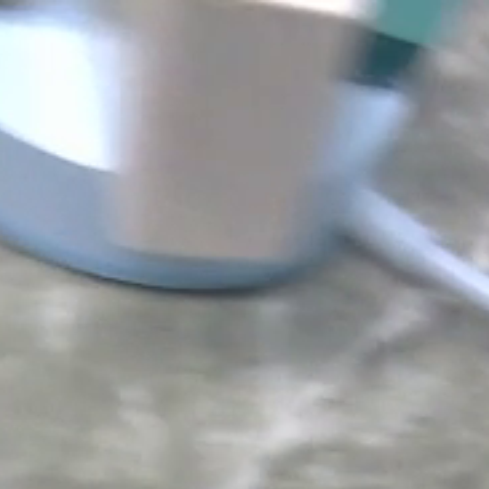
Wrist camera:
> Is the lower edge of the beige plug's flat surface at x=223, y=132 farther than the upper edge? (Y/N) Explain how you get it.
Normal (right, down, forward): [0.03, 0.78, -0.62]
Result: Y
